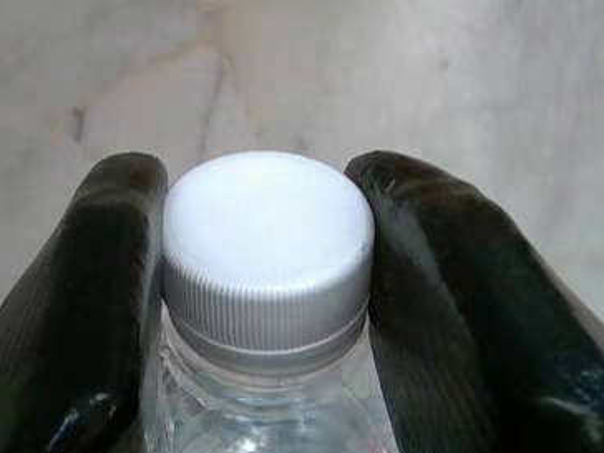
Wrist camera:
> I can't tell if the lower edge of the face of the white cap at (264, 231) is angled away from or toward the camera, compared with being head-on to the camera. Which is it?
toward
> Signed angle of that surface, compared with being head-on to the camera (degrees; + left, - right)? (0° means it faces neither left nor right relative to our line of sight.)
-7
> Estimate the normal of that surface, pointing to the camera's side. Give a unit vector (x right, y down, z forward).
x=0.11, y=-0.73, z=-0.68
